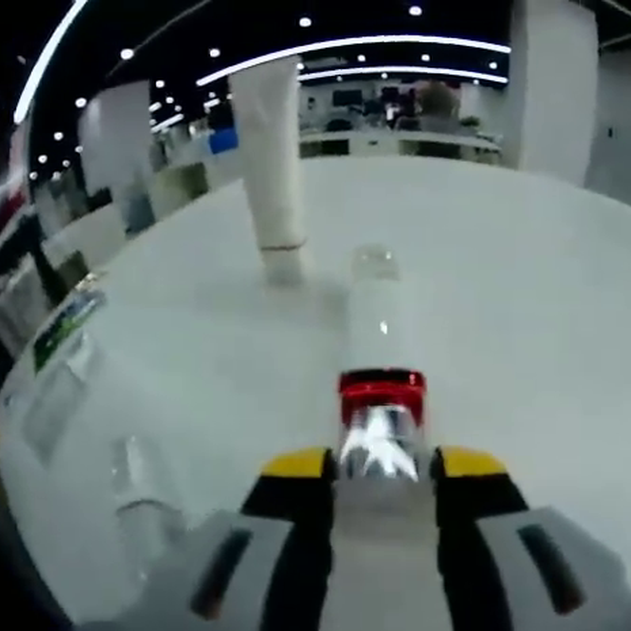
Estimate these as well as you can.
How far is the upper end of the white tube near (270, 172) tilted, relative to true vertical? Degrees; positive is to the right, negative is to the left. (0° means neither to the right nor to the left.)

0

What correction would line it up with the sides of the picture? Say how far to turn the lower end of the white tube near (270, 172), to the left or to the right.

Turn it 7° left

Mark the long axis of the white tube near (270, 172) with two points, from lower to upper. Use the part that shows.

(290, 284) and (262, 61)

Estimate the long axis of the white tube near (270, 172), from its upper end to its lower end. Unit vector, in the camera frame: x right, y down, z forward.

(0.16, 0.80, 0.57)

